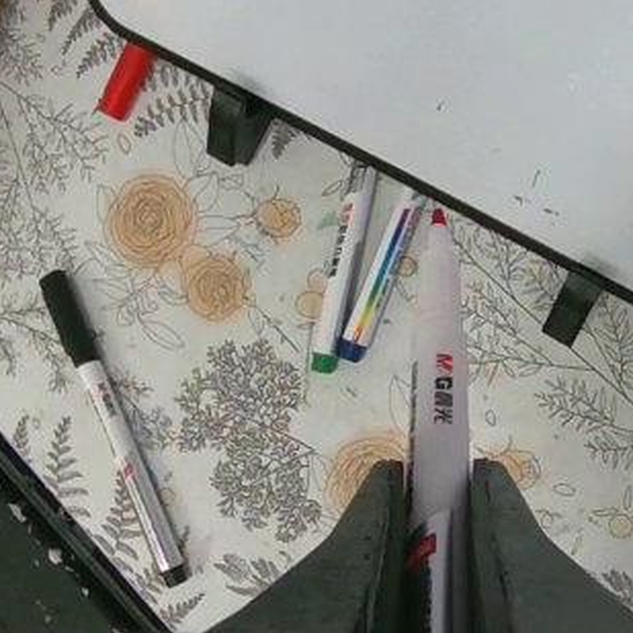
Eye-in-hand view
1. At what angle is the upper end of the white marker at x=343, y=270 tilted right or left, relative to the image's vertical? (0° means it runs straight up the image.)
Right by 13°
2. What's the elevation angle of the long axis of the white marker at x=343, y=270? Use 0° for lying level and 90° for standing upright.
1°
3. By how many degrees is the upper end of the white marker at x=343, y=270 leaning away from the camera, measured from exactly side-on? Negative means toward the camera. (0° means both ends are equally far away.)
4
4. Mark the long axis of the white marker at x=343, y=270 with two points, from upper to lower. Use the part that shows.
x=367, y=166 and x=318, y=373
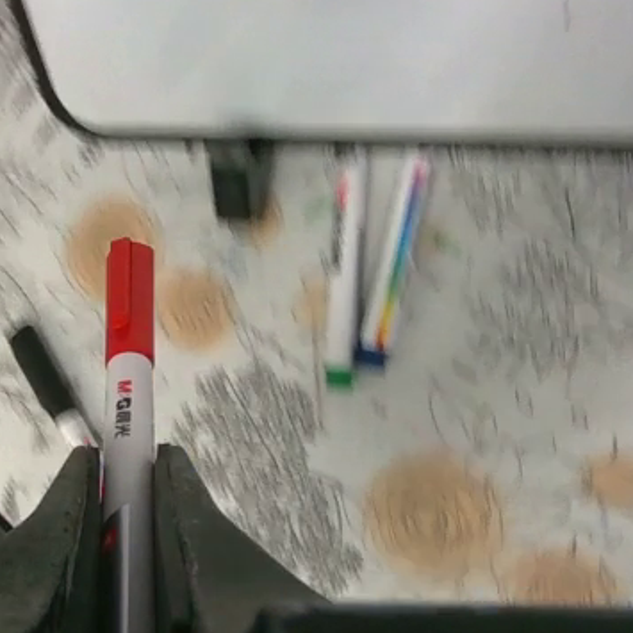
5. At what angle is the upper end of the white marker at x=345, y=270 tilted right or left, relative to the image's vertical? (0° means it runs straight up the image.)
Right by 4°
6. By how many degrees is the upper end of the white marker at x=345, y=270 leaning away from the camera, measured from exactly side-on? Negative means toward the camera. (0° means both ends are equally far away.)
7
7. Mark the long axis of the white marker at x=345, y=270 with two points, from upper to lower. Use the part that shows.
x=355, y=148 and x=336, y=387
